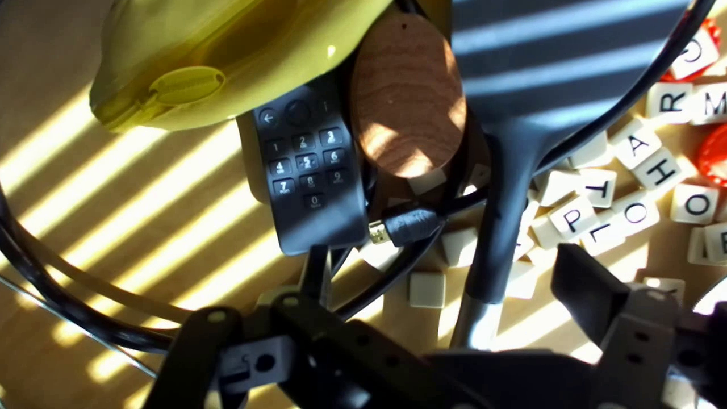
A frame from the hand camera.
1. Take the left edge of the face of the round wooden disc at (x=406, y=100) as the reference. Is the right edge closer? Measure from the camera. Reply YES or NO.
NO
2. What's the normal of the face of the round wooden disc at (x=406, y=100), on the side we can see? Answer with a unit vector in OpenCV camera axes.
(0.19, 0.13, -0.97)
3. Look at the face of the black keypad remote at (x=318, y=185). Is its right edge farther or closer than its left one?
Closer.
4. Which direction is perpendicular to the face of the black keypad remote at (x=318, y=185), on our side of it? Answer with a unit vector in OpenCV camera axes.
(-0.12, 0.11, -0.99)
